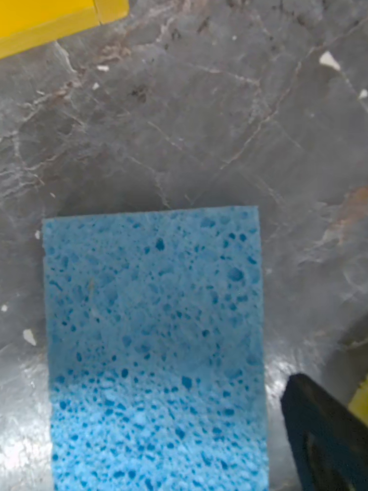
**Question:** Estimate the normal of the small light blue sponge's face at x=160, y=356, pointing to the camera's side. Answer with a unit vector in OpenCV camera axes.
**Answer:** x=0.08, y=0.13, z=-0.99

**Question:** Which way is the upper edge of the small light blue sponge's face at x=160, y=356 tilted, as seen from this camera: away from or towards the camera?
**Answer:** Towards the camera

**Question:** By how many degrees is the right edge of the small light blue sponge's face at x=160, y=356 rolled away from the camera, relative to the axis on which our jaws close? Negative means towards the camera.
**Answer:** -6

